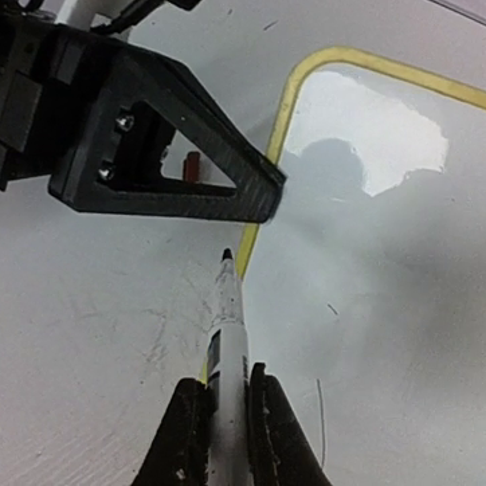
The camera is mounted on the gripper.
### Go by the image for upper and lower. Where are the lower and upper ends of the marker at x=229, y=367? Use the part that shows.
x=228, y=485 and x=229, y=249

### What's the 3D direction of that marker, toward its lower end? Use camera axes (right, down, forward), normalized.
x=0.02, y=0.53, z=-0.85

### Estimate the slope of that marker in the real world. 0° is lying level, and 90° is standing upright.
26°

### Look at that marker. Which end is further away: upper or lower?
upper

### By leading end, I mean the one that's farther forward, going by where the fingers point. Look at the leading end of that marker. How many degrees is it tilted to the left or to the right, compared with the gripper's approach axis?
1° right

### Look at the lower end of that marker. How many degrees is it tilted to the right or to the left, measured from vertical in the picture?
0°

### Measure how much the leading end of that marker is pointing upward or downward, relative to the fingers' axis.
4° down

